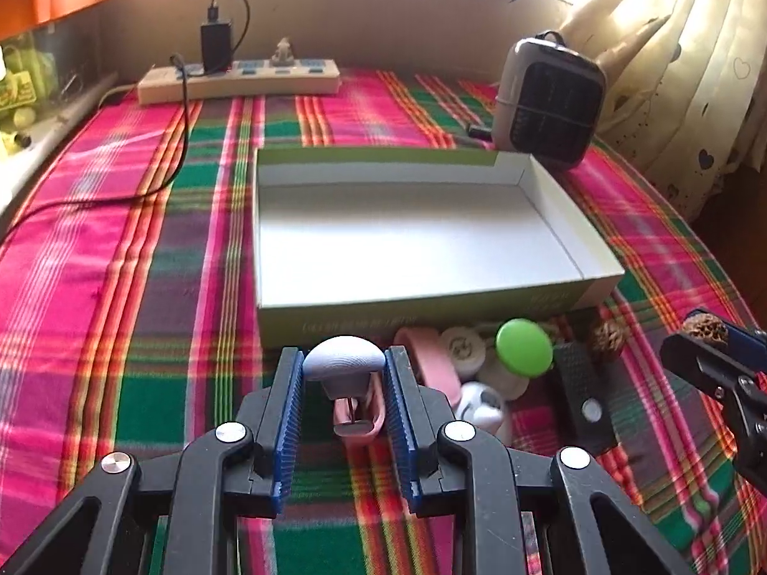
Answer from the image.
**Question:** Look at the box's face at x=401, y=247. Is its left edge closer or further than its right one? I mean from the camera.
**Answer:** Closer

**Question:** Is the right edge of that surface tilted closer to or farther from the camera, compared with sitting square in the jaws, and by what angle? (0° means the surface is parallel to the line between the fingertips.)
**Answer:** Farther by 5 degrees

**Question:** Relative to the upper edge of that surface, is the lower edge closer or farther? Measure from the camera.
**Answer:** Closer

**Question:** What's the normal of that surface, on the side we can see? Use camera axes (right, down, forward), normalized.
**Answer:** [0.18, -0.63, -0.75]

